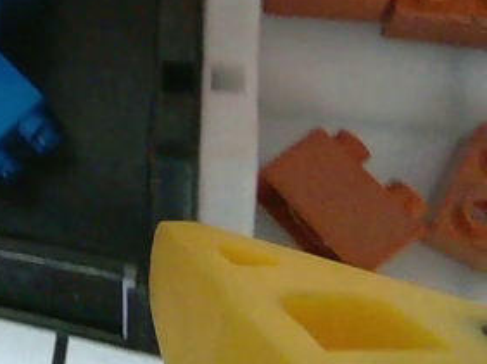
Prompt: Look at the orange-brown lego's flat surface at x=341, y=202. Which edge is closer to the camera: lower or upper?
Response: lower

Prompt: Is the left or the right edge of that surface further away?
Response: right

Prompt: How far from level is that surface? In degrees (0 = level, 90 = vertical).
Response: 3 degrees

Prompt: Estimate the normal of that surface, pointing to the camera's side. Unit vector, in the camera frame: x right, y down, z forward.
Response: x=0.09, y=-0.20, z=-0.97

